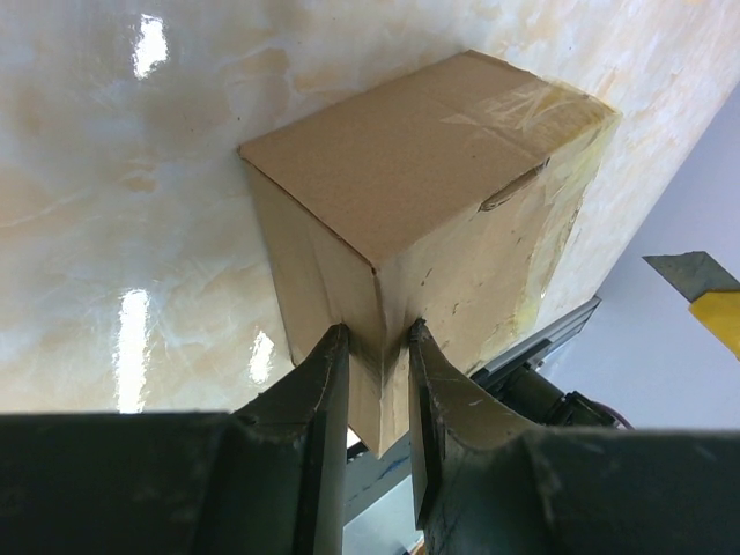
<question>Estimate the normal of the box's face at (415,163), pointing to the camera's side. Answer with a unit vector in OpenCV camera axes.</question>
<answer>x=0.02, y=-0.62, z=-0.79</answer>
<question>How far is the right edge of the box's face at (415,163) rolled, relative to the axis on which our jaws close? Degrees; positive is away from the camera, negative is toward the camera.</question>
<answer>3</answer>
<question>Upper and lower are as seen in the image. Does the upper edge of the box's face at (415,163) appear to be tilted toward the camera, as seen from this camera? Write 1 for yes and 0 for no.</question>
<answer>0</answer>
